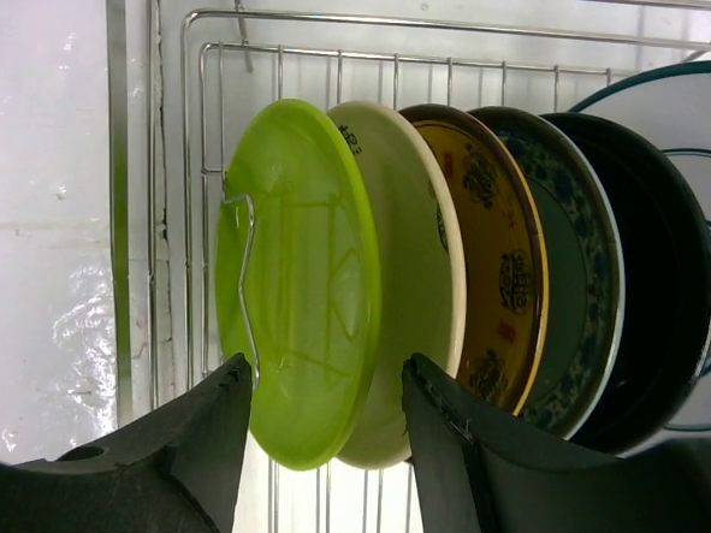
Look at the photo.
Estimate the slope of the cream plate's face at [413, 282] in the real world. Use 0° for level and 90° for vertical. 66 deg
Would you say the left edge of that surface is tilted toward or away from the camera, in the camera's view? away from the camera
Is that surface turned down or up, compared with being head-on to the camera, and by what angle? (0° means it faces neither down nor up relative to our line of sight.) 0 deg
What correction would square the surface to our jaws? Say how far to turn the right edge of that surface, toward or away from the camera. turn it 60 deg away from the camera
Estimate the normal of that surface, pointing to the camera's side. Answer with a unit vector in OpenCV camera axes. (-0.84, -0.02, -0.54)
